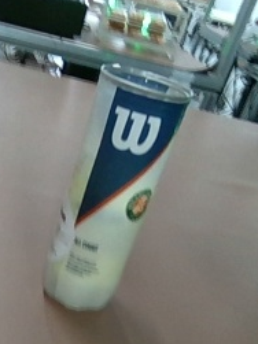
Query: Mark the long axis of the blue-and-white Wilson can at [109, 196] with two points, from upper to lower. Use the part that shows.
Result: [150, 72] and [71, 308]
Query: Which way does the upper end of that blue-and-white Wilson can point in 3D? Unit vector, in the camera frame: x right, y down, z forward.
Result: x=0.30, y=-0.90, z=-0.33
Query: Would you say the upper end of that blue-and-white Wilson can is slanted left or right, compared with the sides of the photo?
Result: Right
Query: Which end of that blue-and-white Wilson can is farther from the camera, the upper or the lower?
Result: Lower
